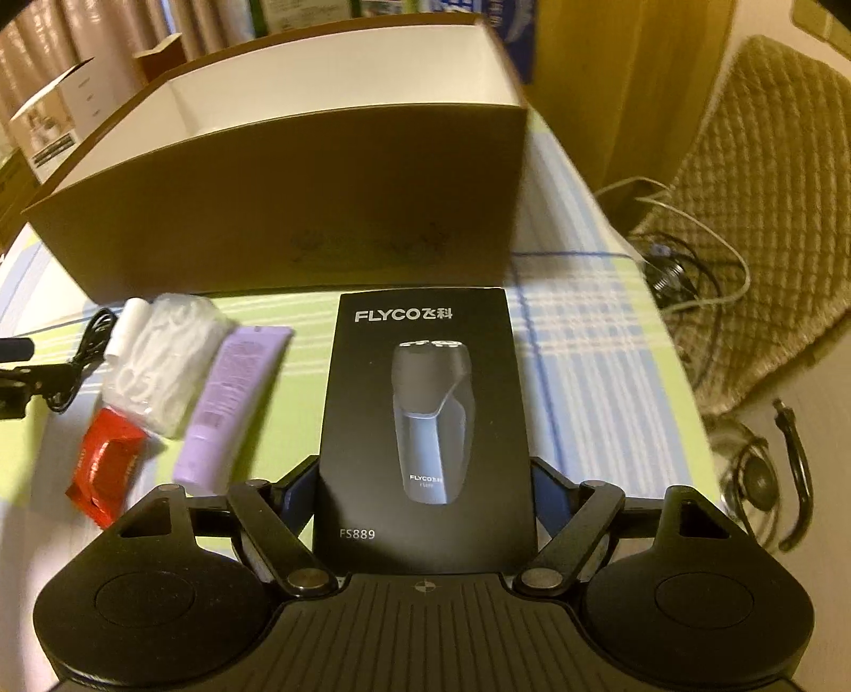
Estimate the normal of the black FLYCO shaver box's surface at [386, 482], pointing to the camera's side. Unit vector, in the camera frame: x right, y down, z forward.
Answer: x=-0.06, y=-0.56, z=-0.82
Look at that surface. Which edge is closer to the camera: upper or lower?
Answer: lower
